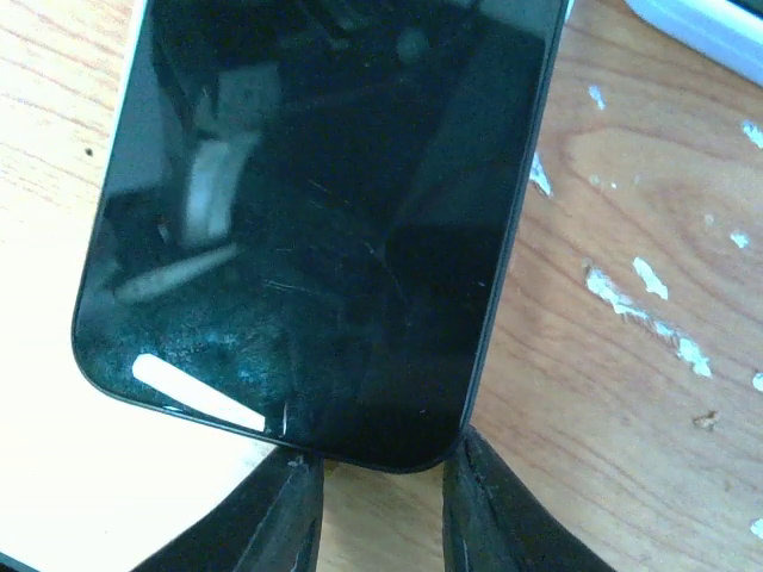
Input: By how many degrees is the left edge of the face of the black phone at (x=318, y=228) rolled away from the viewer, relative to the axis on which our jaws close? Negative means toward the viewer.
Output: 2
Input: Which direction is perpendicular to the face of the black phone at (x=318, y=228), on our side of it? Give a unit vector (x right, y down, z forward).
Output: (-0.06, -0.01, -1.00)
